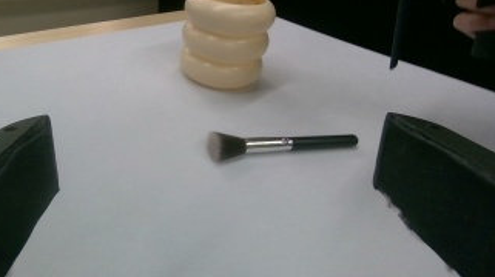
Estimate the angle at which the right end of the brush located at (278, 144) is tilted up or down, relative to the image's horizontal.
3 degrees up
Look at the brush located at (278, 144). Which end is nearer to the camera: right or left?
the left end
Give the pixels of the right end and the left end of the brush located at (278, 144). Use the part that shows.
(357, 140) and (207, 148)
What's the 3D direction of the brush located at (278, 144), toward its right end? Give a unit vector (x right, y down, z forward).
(0.89, -0.05, 0.45)
